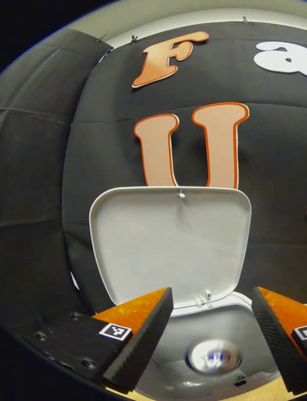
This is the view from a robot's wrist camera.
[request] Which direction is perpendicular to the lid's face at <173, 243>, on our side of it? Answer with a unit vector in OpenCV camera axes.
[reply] (0.18, 0.19, -0.97)
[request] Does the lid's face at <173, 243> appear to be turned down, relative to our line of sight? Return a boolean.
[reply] true
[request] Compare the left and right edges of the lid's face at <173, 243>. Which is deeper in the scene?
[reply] the right edge
